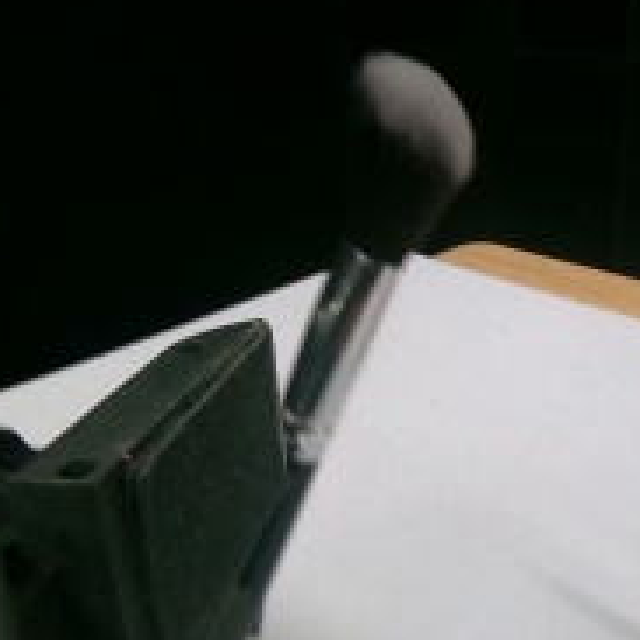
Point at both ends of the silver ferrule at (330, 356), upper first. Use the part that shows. (370, 253) and (289, 462)
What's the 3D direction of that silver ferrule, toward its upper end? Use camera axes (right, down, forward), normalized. (0.34, -0.90, -0.26)
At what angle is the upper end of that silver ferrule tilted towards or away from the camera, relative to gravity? Away from the camera by 6°.
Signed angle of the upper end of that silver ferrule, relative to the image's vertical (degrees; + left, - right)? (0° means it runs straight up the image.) -21
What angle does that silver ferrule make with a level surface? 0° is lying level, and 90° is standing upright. 61°.
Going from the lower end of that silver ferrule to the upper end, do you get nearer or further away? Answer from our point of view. Nearer.
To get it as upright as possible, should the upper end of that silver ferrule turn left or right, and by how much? Turn it left by 29°.
